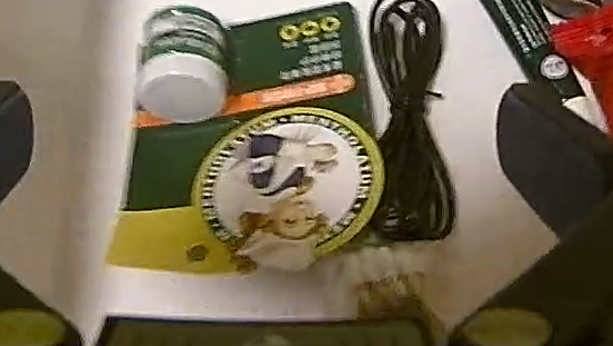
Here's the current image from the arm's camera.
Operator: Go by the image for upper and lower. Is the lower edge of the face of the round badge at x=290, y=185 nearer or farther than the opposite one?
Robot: Nearer
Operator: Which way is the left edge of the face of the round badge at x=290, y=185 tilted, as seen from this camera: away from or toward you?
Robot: Away
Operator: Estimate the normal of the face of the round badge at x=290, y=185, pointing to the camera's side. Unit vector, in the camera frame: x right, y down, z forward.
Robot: (-0.22, -0.55, -0.80)
